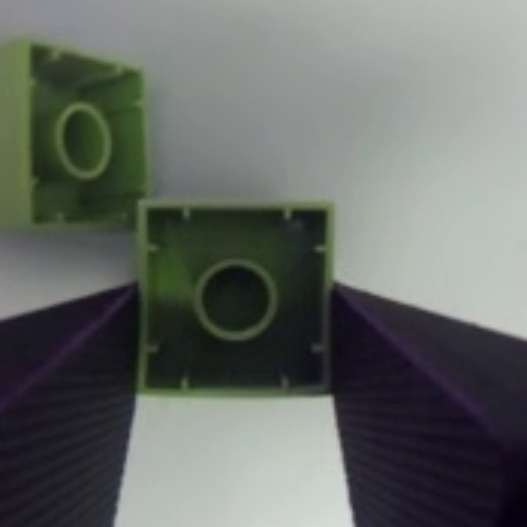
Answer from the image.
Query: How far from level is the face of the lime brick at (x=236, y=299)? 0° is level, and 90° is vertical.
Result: 3°
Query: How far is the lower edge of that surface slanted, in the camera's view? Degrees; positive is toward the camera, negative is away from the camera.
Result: -5
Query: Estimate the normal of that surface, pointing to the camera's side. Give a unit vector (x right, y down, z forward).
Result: [0.01, 0.04, -1.00]
